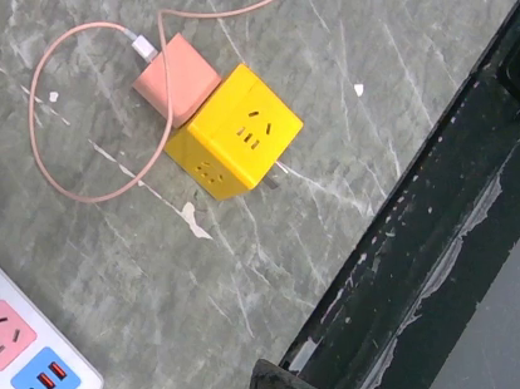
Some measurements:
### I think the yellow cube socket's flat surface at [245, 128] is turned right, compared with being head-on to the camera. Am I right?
Yes.

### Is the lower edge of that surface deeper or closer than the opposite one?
Closer.

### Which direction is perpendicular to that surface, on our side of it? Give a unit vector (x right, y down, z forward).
[0.44, -0.15, -0.89]

